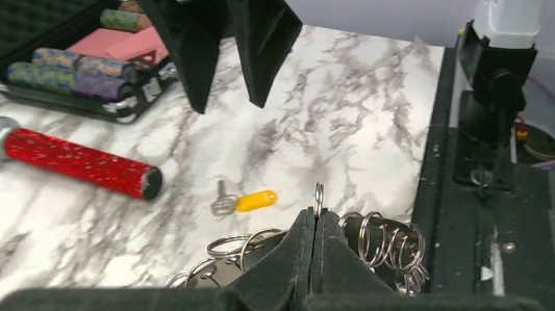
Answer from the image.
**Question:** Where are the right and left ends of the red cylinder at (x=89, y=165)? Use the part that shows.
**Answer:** (x=161, y=187) and (x=3, y=139)

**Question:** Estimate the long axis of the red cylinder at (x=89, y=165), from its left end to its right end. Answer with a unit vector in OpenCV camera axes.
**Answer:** [0.91, 0.24, -0.34]

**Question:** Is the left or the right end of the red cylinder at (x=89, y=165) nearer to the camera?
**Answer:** the right end

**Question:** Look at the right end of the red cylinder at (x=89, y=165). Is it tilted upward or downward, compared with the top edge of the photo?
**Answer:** downward

